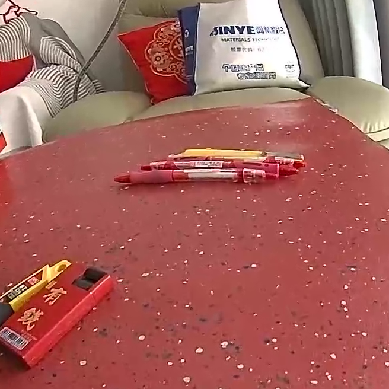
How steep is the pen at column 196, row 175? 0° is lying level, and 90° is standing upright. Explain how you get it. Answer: Ends: right column 278, row 177; left column 115, row 179
Axis, left to right (right, down, forward): (0.97, -0.02, -0.24)
Up: (-0.14, -0.89, -0.44)
Result: 0°.
